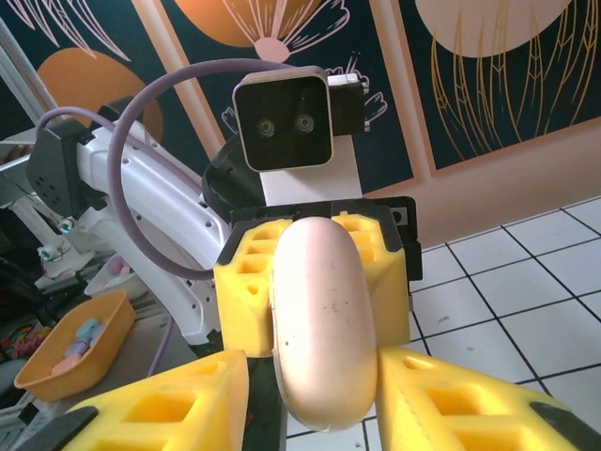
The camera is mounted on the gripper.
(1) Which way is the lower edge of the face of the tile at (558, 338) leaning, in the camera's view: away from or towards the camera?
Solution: towards
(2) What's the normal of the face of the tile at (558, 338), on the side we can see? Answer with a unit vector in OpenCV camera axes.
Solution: (-0.35, -0.84, -0.41)
